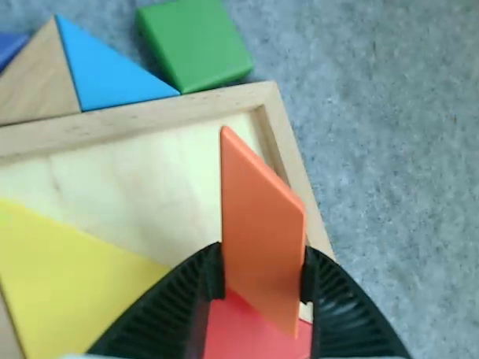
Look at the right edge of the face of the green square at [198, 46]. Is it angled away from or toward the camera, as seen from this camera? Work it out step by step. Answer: Normal (right, down, forward): (0.38, -0.15, -0.91)
Result: Away.
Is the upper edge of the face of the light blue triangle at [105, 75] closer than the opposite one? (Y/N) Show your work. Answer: Normal (right, down, forward): (0.38, -0.16, -0.91)
Result: N
